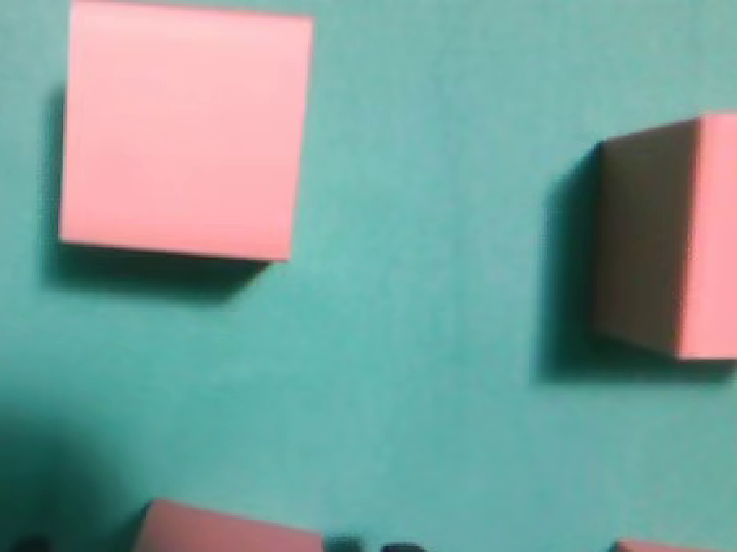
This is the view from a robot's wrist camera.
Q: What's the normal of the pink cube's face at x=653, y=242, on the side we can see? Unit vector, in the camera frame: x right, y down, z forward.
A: [-0.99, -0.01, -0.17]
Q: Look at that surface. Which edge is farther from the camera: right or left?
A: left
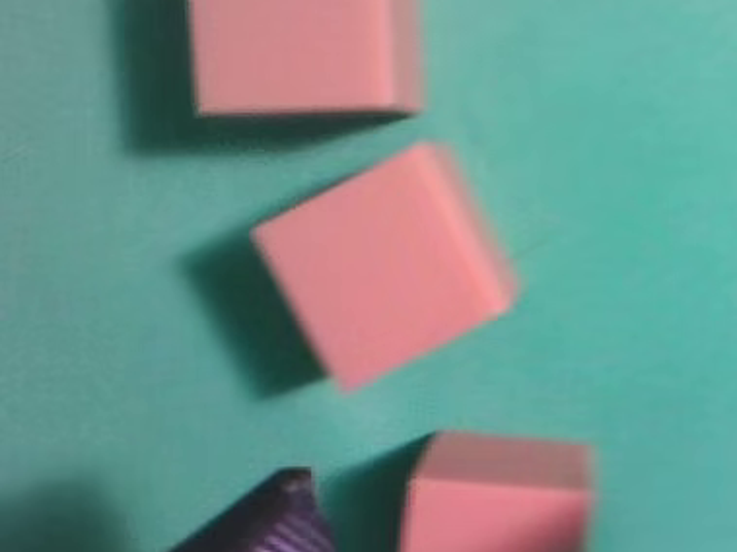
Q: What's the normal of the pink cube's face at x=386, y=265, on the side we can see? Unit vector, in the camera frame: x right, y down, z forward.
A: [-0.22, 0.16, -0.96]
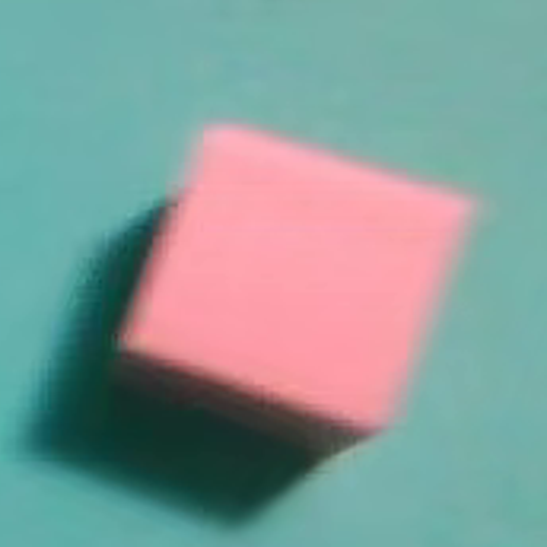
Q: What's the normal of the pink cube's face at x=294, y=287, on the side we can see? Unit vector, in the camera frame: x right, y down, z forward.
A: [0.10, -0.10, -0.99]
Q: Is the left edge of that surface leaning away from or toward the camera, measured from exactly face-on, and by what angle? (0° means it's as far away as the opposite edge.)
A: toward by 6 deg
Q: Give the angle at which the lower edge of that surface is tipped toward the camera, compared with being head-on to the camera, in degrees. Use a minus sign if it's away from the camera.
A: 6
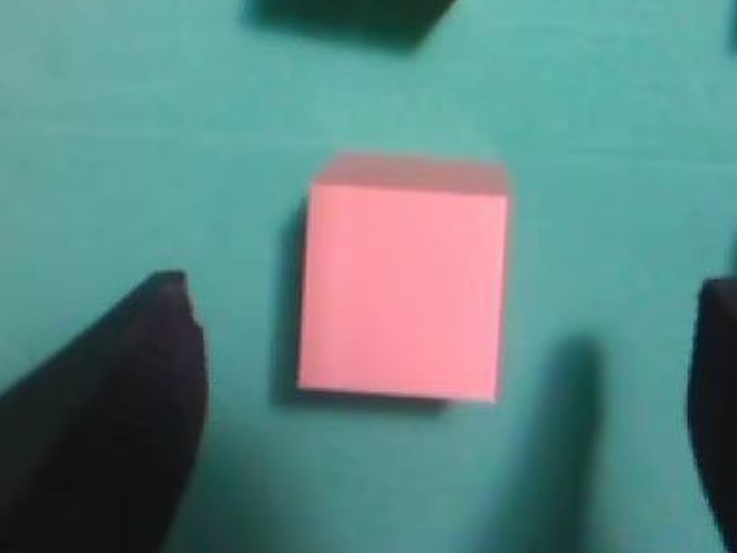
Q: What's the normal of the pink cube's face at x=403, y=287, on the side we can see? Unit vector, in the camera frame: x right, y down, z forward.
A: [-0.12, 0.28, -0.95]
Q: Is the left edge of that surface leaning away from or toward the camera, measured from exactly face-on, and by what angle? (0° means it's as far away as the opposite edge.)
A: away by 5 deg
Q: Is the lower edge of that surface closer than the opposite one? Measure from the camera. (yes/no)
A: no
